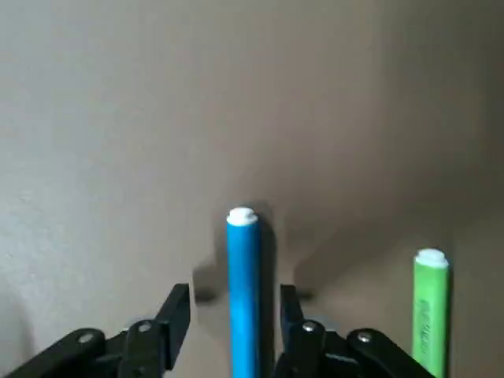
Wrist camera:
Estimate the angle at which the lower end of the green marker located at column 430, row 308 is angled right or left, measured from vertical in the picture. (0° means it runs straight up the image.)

Left by 2 deg

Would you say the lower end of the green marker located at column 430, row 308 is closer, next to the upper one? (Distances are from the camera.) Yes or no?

No

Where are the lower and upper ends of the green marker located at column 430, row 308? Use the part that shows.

column 428, row 375 and column 432, row 249

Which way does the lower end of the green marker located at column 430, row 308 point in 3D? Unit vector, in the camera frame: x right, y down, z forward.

x=0.07, y=0.99, z=0.15

